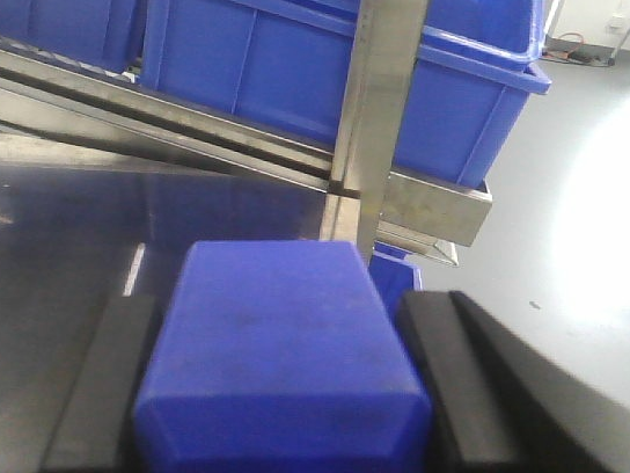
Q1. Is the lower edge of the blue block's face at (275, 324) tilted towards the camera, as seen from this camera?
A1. yes

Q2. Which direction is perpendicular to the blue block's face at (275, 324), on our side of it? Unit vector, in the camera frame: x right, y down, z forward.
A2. (0.02, -0.89, -0.45)

